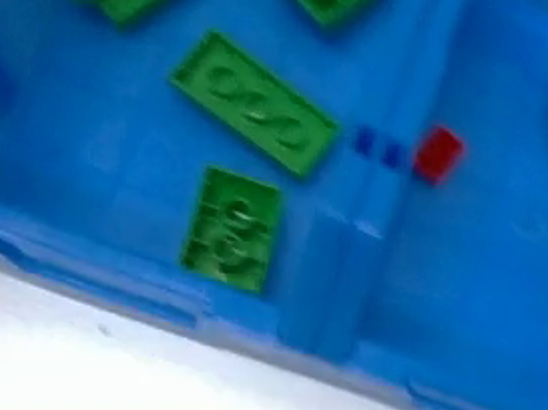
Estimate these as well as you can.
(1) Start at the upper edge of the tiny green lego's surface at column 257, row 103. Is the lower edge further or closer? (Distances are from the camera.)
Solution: closer
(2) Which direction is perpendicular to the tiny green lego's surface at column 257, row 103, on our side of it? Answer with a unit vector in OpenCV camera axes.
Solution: x=0.00, y=-0.33, z=-0.94
